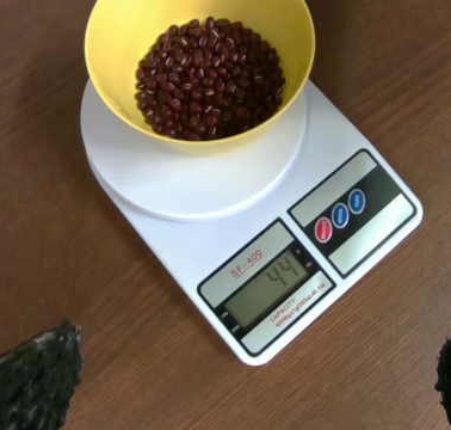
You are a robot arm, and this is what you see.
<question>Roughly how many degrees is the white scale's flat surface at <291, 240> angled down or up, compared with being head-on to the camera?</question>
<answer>up by 5 degrees</answer>
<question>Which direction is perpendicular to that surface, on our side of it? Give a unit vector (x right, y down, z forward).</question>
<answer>x=-0.03, y=-0.14, z=-0.99</answer>
